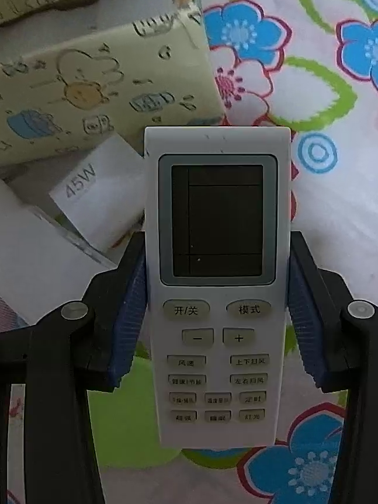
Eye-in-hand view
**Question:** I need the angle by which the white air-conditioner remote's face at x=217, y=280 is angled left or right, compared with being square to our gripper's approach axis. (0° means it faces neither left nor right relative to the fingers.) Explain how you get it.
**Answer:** Normal (right, down, forward): [-0.06, 0.23, -0.97]
Fingers: [0.07, -0.51, 0.86]
Result: right by 1 degree

